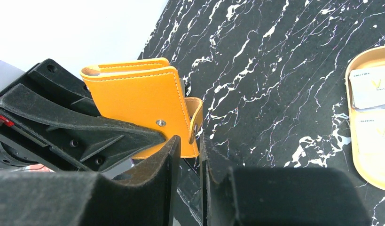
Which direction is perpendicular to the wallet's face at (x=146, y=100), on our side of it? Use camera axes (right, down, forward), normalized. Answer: (-0.10, 0.67, -0.73)
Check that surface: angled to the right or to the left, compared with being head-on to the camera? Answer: Left.
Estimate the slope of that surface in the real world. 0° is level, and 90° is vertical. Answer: 59 deg.
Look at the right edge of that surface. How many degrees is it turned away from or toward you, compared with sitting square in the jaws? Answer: 5 deg toward.
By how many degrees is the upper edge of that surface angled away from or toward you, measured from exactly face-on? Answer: 41 deg toward.
